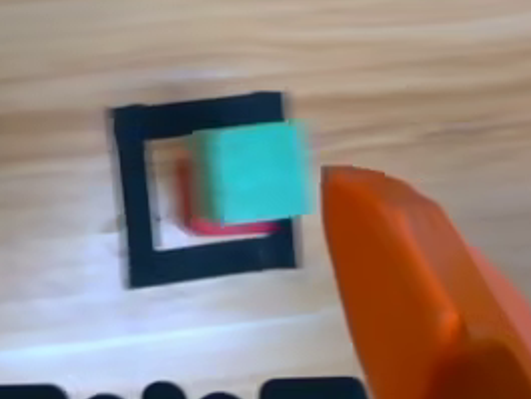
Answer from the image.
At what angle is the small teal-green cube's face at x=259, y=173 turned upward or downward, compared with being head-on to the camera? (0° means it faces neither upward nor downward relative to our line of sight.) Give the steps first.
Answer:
Normal (right, down, forward): (0.30, 0.07, -0.95)
Result: 2 deg downward
